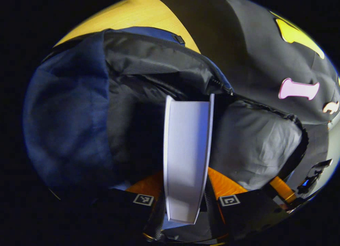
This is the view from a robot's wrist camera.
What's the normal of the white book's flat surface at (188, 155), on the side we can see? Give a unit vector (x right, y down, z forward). x=-0.23, y=-0.01, z=-0.97
